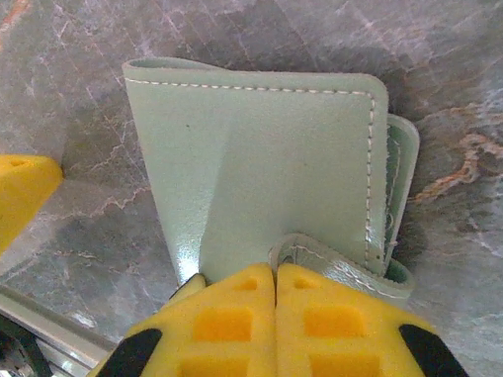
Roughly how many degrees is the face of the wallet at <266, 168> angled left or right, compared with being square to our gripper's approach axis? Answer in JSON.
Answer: {"direction": "left", "degrees": 25}
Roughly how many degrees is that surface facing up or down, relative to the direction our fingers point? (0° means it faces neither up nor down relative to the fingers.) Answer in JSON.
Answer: {"direction": "down", "degrees": 3}
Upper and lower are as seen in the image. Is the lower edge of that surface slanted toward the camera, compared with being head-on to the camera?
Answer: Nope
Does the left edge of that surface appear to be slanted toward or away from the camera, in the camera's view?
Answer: Away
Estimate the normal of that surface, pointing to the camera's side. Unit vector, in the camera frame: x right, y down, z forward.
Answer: (-0.47, 0.53, -0.70)
